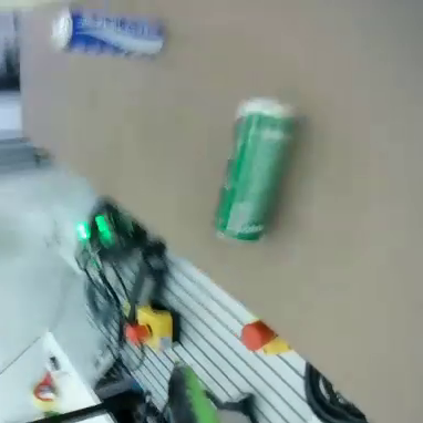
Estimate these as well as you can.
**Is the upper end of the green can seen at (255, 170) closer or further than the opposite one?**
Closer.

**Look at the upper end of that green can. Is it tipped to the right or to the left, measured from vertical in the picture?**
Right.

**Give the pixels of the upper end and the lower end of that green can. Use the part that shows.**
(270, 99) and (236, 240)

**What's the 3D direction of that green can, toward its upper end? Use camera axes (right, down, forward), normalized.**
(0.22, -0.90, -0.38)

